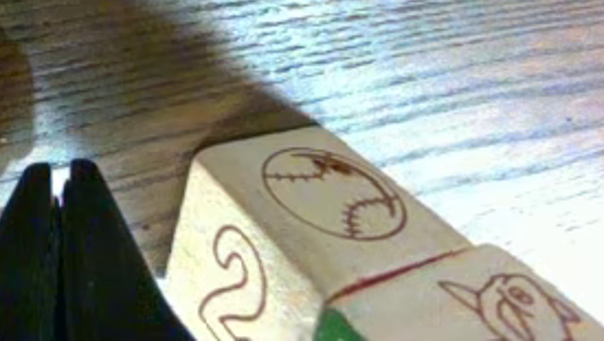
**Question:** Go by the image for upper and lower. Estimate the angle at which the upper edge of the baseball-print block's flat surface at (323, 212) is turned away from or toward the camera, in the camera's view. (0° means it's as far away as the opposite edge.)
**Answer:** 53° away

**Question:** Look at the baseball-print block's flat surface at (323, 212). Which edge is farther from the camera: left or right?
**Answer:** Right

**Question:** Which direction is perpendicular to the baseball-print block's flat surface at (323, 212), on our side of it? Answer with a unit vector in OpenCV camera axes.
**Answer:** (0.20, -0.81, -0.55)

